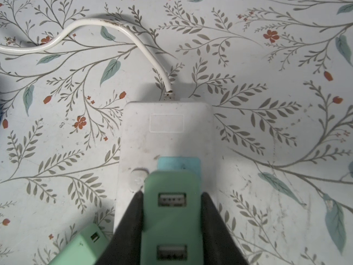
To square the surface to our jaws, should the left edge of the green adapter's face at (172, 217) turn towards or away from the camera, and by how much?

turn it 2° towards the camera

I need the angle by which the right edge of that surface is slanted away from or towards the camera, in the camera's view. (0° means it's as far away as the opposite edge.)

1° towards the camera

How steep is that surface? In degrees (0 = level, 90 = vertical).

5°

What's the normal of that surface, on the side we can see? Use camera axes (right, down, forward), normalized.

x=-0.01, y=-0.16, z=-0.99

